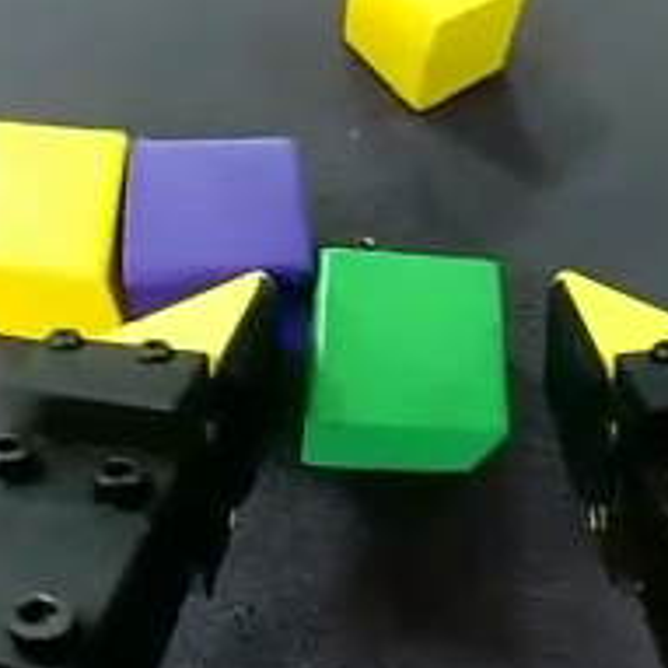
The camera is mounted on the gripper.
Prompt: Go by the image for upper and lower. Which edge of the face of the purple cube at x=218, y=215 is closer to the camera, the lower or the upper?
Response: the lower edge

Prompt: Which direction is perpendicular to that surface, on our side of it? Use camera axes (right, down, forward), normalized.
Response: [0.07, -0.40, -0.92]

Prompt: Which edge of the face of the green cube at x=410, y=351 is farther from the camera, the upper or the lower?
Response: the upper edge

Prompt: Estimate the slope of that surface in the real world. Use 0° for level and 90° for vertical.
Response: 1°

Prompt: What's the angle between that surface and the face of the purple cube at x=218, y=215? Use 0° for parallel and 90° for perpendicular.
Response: 1°

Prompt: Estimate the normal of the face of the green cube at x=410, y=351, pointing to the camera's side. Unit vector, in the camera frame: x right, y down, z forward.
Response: [0.05, -0.39, -0.92]

